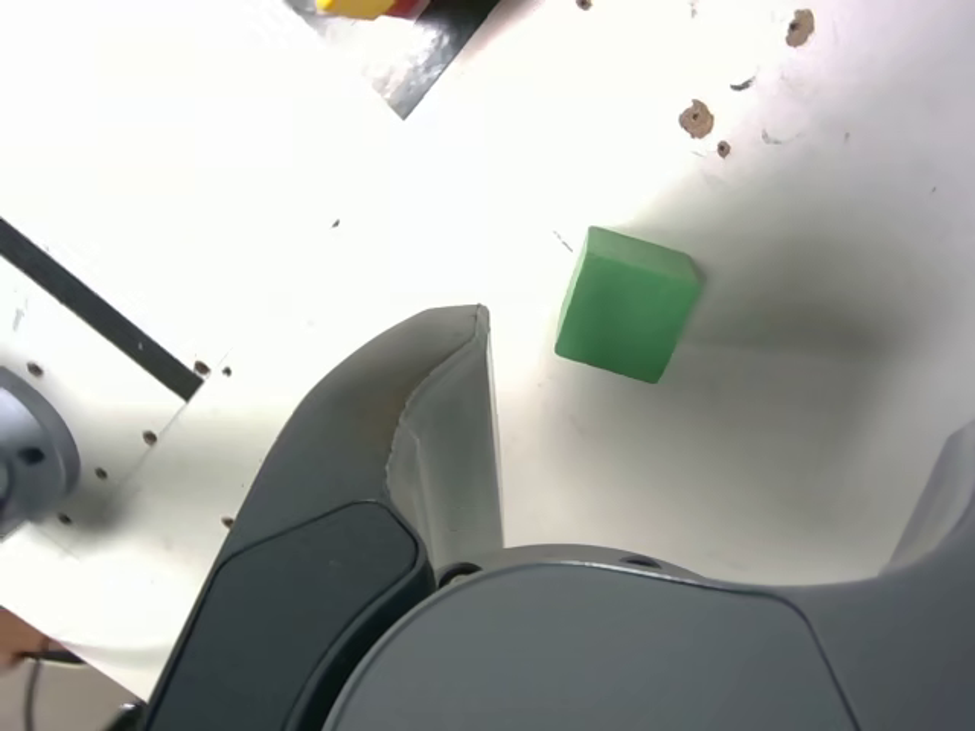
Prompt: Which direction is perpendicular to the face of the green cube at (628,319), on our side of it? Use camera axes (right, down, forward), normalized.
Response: (-0.14, 0.45, -0.88)

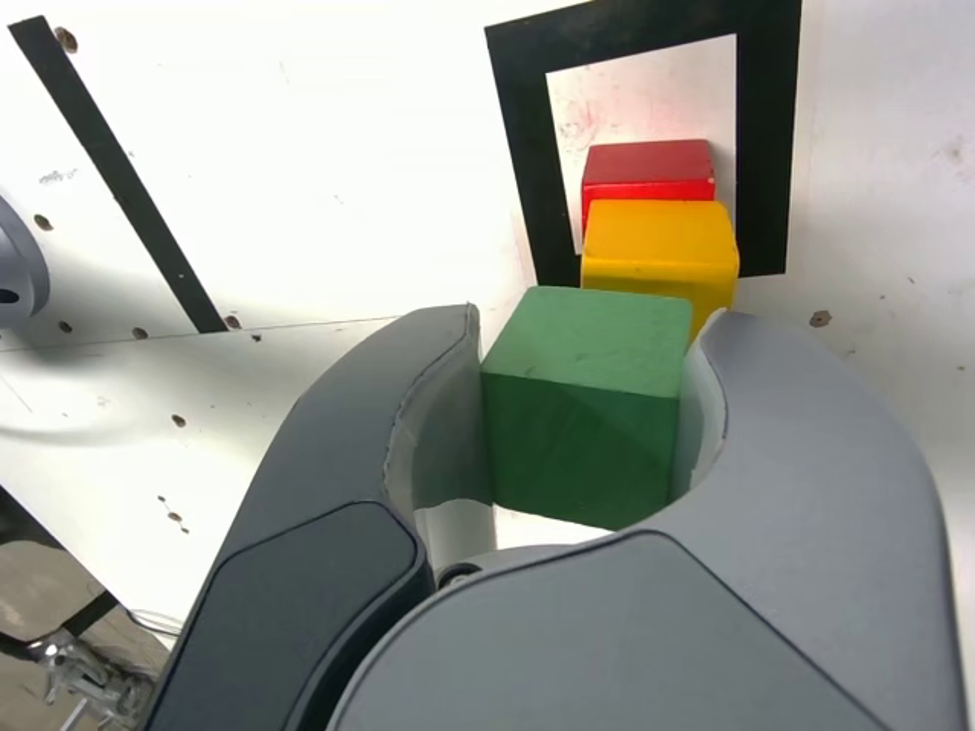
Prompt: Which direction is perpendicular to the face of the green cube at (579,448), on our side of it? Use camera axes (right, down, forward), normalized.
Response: (-0.30, 0.42, -0.85)

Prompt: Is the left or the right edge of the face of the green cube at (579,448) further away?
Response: the left edge

